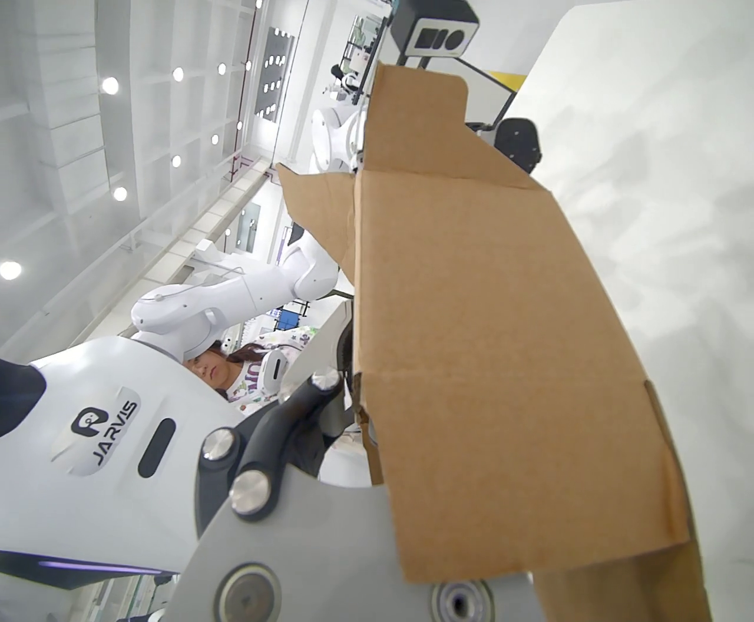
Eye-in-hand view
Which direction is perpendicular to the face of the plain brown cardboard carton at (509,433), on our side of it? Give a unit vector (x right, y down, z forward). [0.03, -0.42, -0.91]
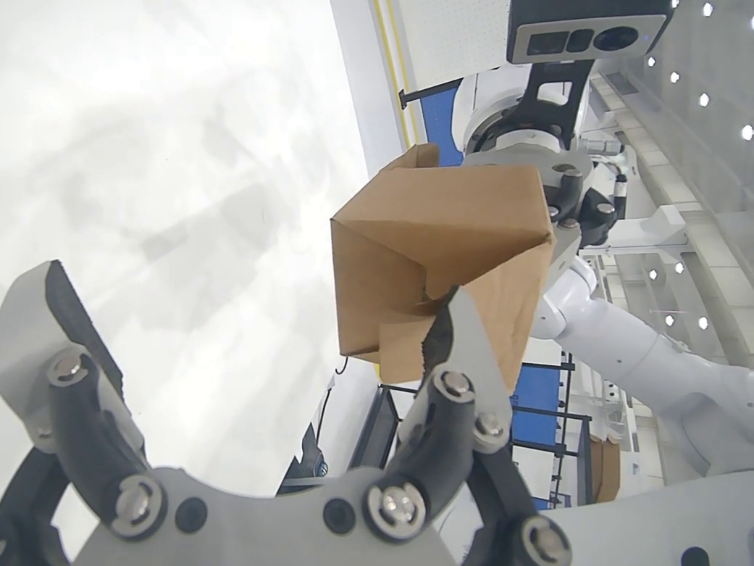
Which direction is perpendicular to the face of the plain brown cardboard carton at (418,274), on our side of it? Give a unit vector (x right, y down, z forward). [-0.28, 0.52, -0.81]
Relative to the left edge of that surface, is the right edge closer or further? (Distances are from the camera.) Closer.
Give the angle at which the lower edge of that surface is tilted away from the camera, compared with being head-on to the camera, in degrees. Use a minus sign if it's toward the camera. 31
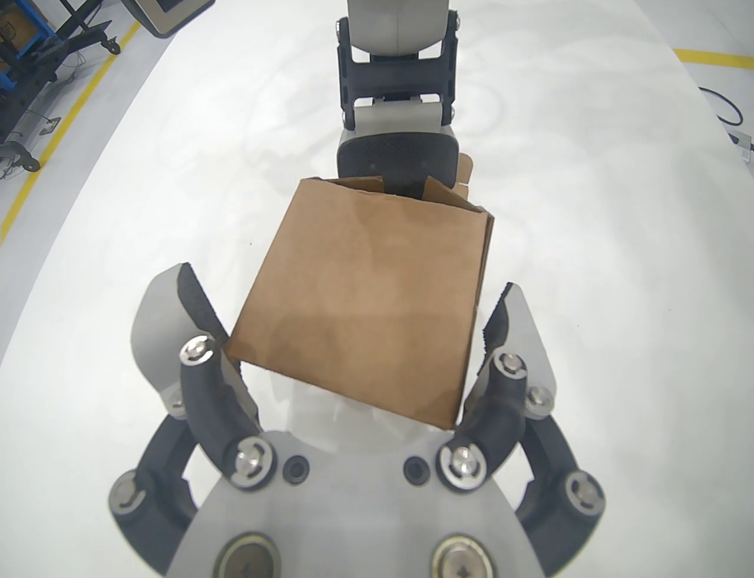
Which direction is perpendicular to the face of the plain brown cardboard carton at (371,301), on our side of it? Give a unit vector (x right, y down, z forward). [-0.01, -0.29, -0.96]
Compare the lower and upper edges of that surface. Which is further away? Upper.
